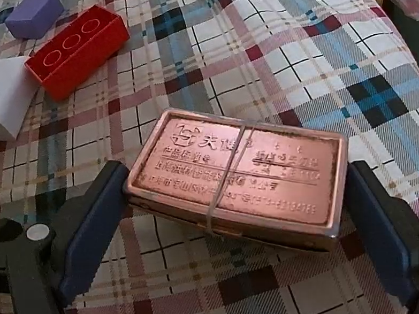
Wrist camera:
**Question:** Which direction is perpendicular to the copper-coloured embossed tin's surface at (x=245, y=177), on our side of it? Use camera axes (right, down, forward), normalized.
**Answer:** x=-0.16, y=-0.57, z=-0.81

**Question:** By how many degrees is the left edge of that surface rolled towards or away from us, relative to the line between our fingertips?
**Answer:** Away by 6°.

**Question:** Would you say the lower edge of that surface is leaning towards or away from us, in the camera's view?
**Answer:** Towards.

